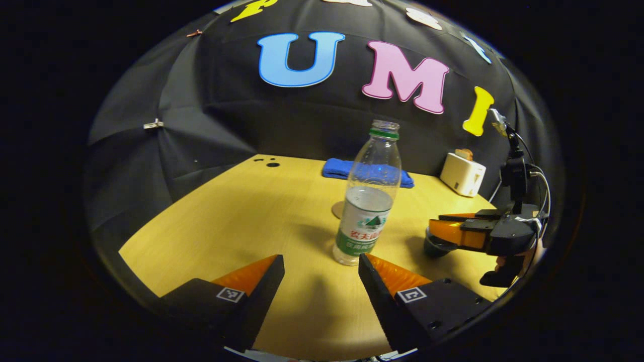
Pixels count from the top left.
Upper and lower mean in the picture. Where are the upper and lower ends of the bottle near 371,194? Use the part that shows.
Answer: 384,120 and 349,265
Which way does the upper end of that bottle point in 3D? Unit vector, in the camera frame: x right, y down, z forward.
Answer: [0.09, -0.94, -0.32]
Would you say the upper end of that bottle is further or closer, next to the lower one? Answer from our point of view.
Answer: closer
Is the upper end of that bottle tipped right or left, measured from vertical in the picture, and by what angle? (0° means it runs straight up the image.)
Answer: 14 degrees right
